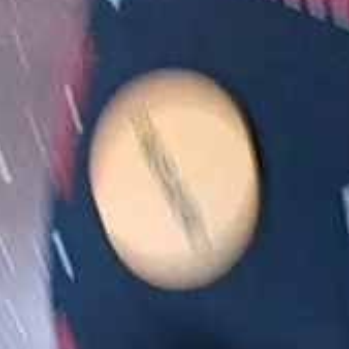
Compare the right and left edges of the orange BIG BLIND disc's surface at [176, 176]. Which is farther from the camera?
left
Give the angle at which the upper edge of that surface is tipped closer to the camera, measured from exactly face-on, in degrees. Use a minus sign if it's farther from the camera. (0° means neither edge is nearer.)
-1
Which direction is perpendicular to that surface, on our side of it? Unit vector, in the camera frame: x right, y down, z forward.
(-0.45, -0.02, -0.89)
